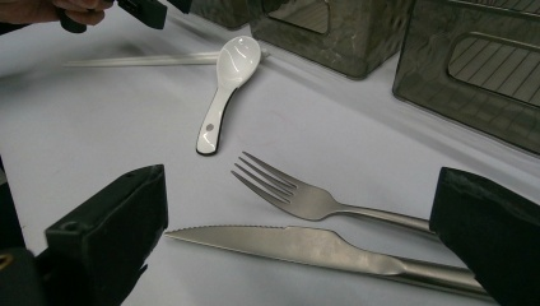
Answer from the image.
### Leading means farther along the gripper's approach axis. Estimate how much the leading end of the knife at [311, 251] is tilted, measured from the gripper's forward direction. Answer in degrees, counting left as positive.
73

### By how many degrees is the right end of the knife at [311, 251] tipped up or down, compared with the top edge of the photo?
11° down

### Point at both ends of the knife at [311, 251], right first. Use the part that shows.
[489, 284] and [167, 223]

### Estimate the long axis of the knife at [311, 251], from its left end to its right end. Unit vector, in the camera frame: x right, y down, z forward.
x=0.96, y=0.09, z=-0.28

